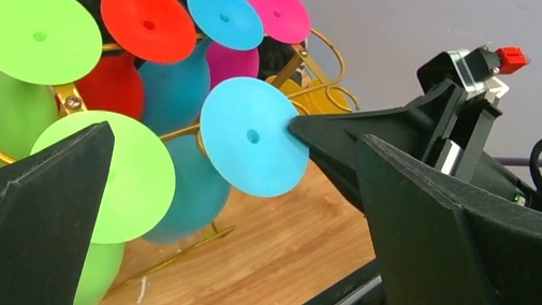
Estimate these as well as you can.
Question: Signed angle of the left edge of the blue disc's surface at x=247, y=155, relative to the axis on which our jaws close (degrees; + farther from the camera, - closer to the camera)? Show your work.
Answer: Normal (right, down, forward): x=0.53, y=-0.35, z=-0.78
Line between the fingertips: x=1.00, y=0.02, z=0.08
Result: -27

